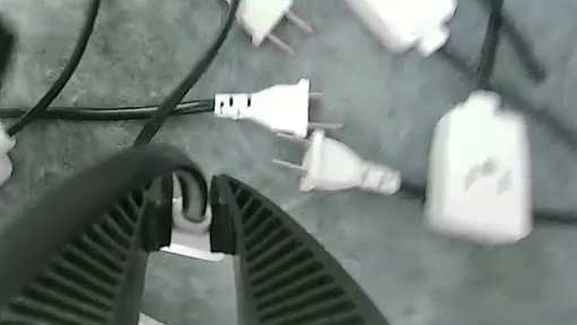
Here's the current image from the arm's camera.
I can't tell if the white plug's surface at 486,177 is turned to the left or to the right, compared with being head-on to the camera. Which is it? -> right
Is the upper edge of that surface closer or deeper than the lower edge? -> deeper
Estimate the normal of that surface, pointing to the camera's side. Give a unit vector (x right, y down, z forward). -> x=0.08, y=-0.23, z=-0.97
